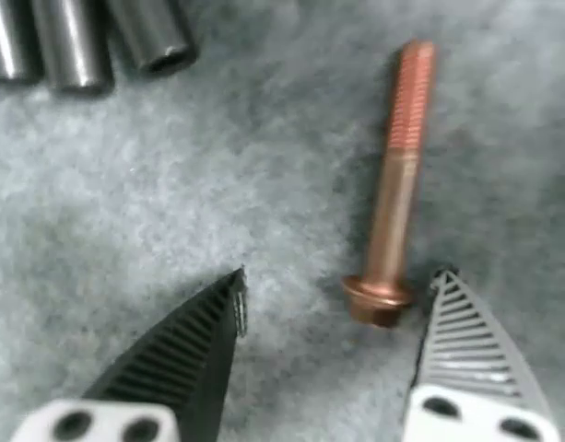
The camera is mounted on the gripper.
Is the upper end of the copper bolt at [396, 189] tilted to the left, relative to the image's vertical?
Nope
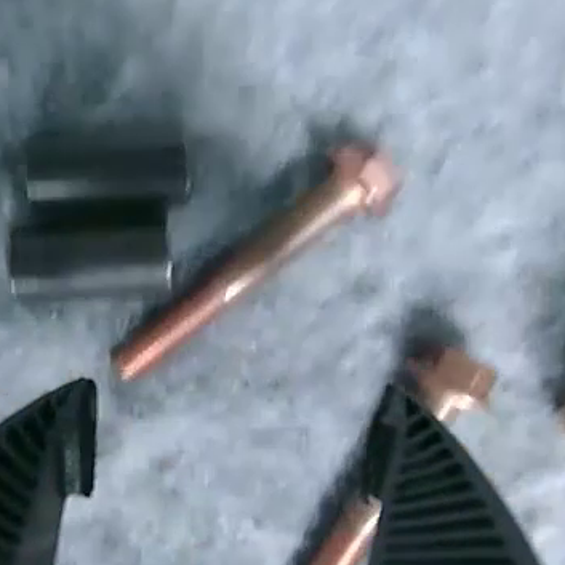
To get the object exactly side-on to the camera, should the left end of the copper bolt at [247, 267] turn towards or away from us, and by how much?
0 deg
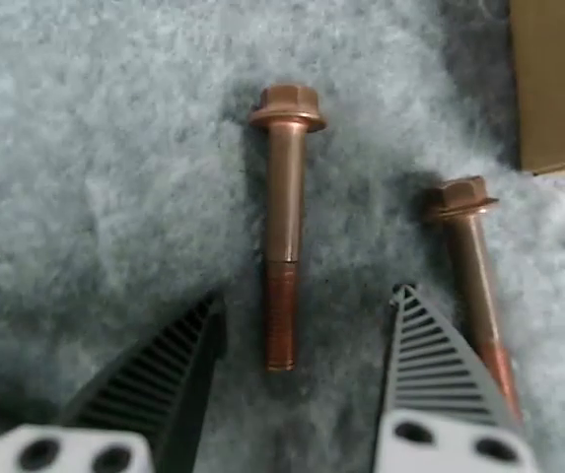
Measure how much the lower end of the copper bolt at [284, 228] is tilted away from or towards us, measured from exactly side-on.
Towards by 4 deg
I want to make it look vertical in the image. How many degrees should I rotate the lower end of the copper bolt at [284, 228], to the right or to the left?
Turn it right by 3 deg
